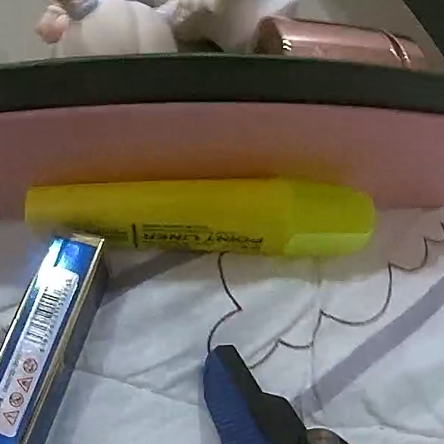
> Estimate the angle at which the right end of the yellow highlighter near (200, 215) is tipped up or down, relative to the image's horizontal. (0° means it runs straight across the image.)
3° down
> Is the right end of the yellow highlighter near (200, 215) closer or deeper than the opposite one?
deeper
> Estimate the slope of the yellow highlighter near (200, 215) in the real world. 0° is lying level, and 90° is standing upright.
1°
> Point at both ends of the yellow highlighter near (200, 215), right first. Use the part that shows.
(374, 226) and (24, 208)
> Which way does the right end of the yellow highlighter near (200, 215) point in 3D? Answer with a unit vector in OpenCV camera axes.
x=0.98, y=0.05, z=0.17
